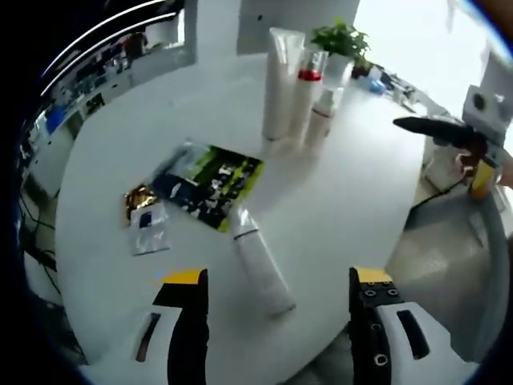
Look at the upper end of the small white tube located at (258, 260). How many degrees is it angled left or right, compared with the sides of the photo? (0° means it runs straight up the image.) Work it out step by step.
Ends: upper (235, 206); lower (283, 312)
Result: 24° left
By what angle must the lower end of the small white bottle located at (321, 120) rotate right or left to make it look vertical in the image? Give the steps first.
Ends: lower (309, 152); upper (331, 88)
Result: turn it 19° right
